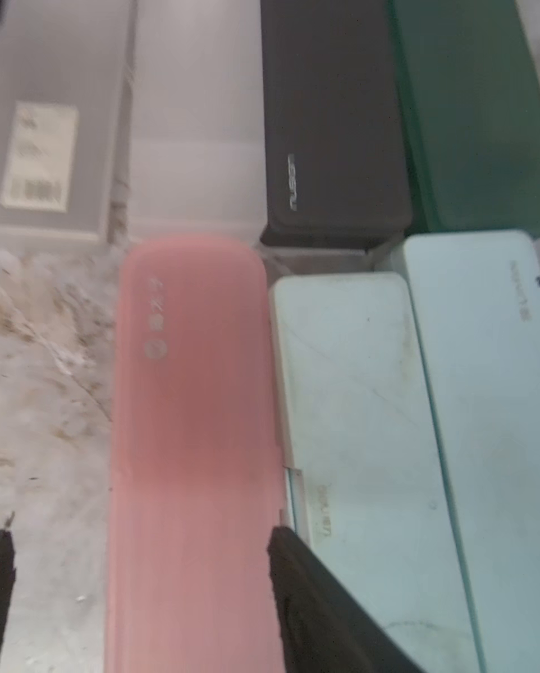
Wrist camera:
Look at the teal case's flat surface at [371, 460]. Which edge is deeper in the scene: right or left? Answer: right
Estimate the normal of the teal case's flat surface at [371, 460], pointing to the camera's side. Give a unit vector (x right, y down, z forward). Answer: (0.29, -0.23, -0.93)
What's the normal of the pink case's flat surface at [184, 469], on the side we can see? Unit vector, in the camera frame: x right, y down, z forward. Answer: (0.34, -0.21, -0.92)
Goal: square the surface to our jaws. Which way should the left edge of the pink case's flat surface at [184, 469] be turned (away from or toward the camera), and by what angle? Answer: turn it 2° away from the camera
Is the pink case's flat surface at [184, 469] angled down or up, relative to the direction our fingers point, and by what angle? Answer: 39° up
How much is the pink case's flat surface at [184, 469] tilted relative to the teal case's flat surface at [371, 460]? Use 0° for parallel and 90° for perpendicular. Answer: 3°
